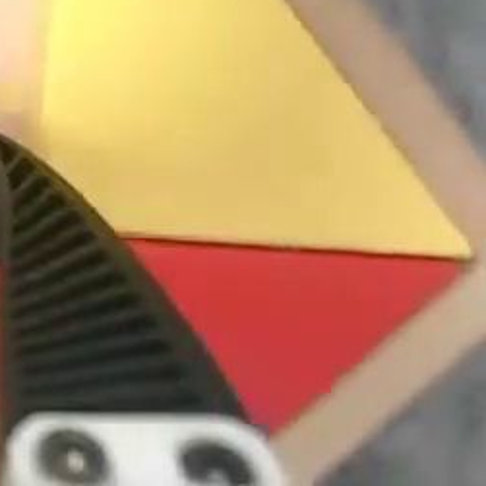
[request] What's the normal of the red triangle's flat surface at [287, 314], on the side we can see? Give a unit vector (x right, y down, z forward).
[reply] (0.39, 0.28, -0.88)
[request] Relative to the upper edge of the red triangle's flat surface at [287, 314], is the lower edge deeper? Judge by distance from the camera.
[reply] Yes
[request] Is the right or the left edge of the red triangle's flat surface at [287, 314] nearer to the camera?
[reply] The left edge
